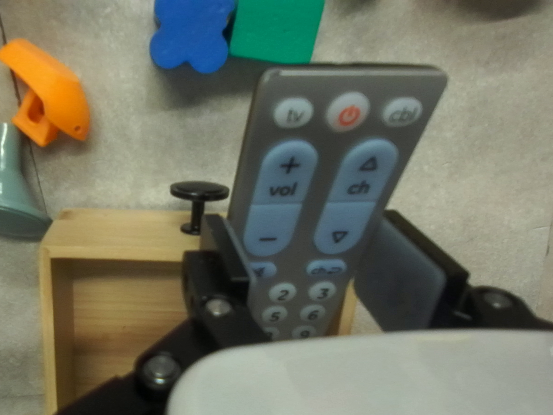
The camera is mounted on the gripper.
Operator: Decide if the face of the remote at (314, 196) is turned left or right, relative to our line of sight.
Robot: Right
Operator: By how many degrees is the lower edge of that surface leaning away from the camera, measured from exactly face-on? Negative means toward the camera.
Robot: 37
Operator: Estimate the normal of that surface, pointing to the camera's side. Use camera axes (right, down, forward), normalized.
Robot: x=0.28, y=0.58, z=-0.77
